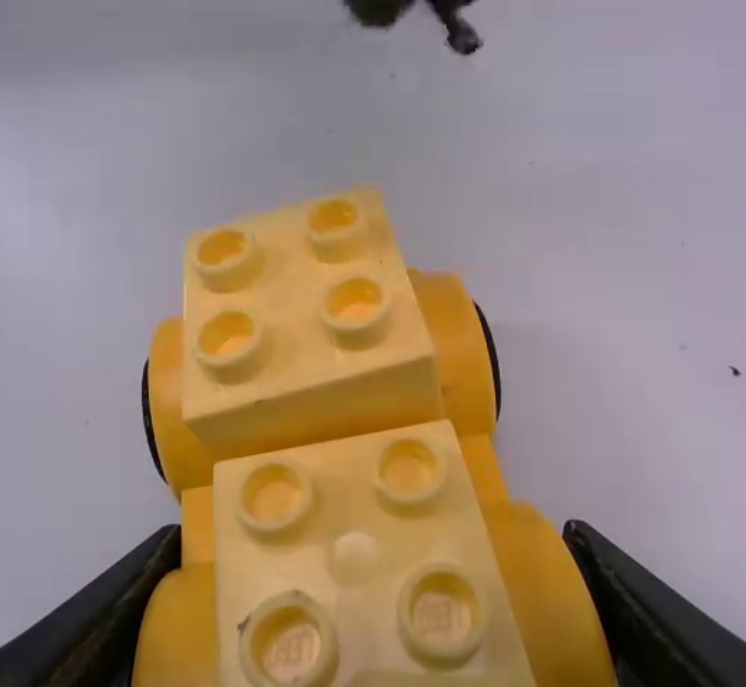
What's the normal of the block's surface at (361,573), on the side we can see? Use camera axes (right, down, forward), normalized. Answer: x=-0.04, y=-0.59, z=-0.80
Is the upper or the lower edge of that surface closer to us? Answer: Lower
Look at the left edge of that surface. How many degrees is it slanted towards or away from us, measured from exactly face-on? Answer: 4° away
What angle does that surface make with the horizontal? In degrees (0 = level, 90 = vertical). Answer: 1°
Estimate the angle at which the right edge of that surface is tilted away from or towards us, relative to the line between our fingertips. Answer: 1° towards
